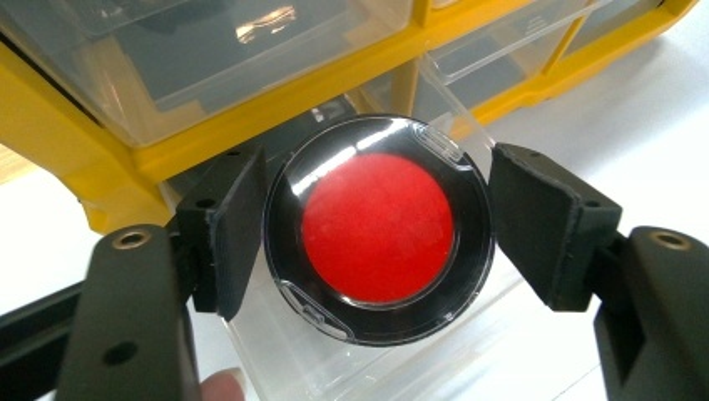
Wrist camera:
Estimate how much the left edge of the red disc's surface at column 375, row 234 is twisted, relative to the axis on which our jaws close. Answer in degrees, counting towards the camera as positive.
1
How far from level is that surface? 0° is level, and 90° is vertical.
16 degrees
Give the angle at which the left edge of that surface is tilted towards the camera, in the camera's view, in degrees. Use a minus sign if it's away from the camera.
4
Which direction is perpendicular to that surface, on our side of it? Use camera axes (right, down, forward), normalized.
x=0.01, y=-0.12, z=-0.99
